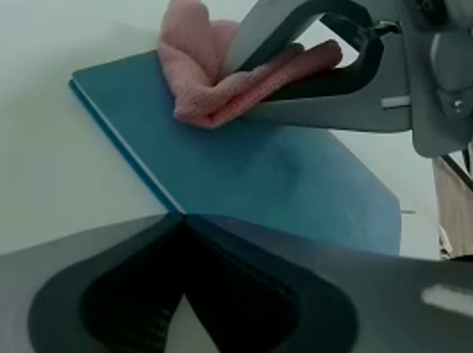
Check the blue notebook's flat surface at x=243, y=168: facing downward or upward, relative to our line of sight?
up

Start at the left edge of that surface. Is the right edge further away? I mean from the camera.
yes

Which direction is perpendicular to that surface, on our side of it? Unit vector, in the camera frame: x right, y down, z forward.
(0.54, -0.46, -0.71)

